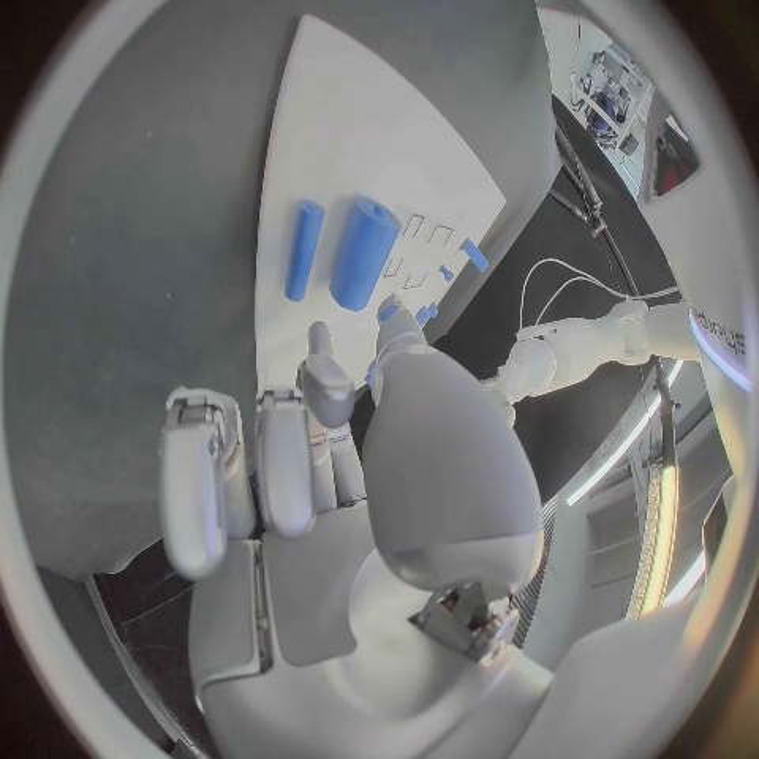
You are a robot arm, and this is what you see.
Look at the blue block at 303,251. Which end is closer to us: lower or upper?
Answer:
the upper end
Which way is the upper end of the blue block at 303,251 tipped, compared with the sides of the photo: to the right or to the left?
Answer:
to the right
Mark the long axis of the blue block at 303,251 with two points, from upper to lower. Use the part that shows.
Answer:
314,202 and 293,300
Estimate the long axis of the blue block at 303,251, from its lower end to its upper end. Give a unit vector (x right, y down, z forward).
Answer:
x=0.44, y=-0.54, z=-0.72
